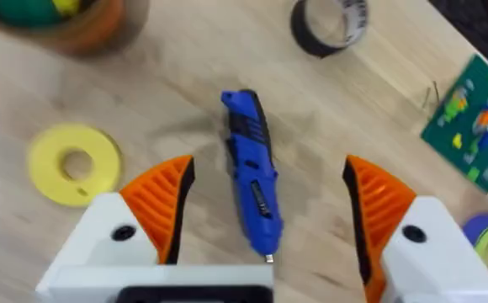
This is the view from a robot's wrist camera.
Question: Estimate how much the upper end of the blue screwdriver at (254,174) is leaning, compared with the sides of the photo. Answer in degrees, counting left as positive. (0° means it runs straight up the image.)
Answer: 8

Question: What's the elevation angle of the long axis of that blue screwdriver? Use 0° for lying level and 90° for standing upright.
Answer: 4 degrees

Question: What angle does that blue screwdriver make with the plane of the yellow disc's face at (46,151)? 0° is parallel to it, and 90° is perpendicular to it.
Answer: 5 degrees

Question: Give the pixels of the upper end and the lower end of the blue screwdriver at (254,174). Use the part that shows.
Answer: (241,89) and (266,263)

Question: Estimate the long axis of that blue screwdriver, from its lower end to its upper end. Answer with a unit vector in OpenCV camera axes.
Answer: x=-0.14, y=-0.99, z=-0.07

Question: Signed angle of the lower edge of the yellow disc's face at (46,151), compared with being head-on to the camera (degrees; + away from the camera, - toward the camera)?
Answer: 7

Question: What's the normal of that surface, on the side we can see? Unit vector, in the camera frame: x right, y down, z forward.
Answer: x=0.19, y=0.12, z=-0.97

